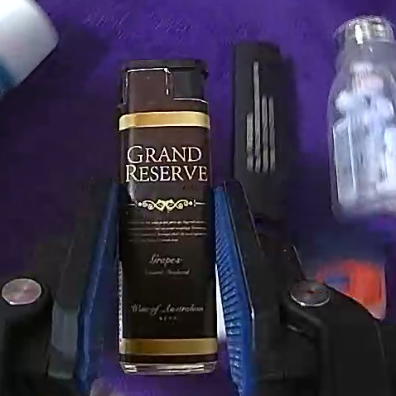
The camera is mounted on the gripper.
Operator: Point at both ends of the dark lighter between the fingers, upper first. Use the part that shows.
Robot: (163, 60) and (167, 373)
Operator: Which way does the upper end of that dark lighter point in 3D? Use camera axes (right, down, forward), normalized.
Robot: (-0.04, -0.98, 0.21)
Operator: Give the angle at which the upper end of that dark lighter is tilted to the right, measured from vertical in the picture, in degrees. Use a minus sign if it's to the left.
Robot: -1
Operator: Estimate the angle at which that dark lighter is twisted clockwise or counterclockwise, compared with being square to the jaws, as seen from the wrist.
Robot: CCW by 1°.
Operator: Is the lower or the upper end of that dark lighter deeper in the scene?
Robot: Upper.
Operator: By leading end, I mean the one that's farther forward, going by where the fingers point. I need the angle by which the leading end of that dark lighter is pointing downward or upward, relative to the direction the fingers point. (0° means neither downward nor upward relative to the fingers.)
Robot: Up by 48°.
